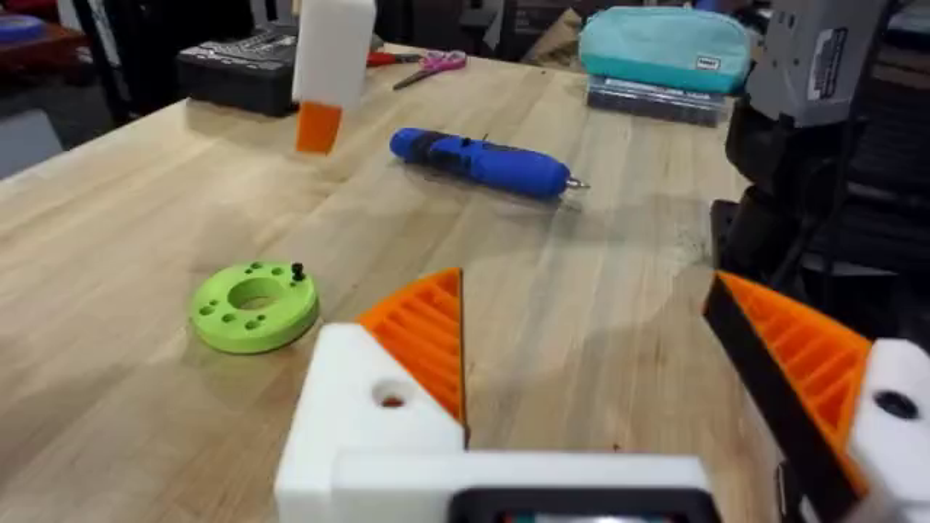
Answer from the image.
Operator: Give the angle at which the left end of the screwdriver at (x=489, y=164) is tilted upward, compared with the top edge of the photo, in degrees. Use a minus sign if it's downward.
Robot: 15
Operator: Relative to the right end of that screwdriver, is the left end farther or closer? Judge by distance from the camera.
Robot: farther
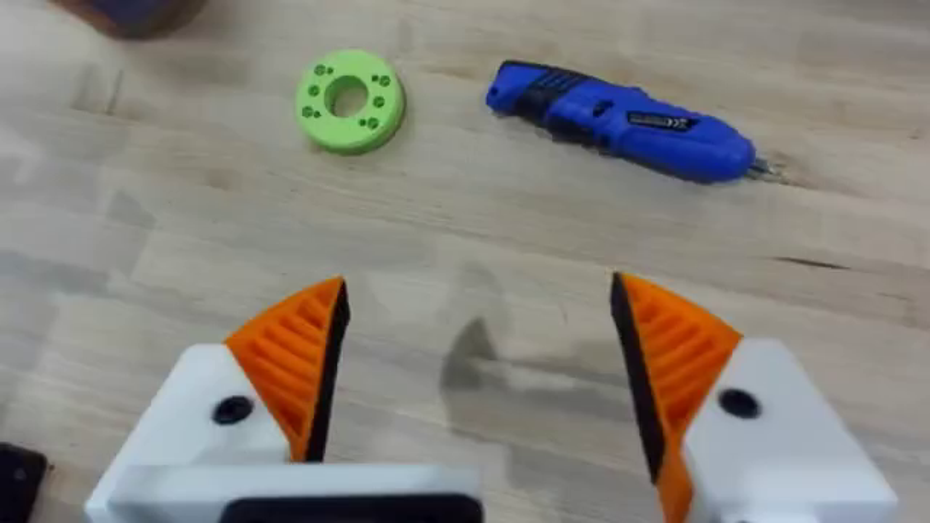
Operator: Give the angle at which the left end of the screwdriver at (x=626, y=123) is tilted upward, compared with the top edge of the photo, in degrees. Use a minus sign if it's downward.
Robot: 19
